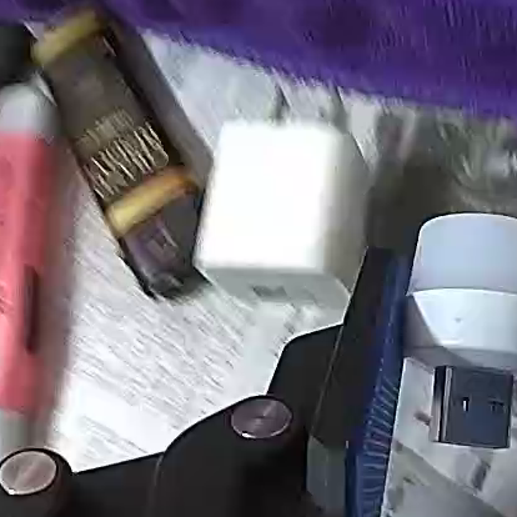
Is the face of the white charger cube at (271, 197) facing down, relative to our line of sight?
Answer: no
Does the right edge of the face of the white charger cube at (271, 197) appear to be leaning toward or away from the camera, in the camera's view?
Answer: toward the camera
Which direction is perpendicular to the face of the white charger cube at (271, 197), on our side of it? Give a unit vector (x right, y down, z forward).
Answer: (-0.40, -0.26, -0.88)
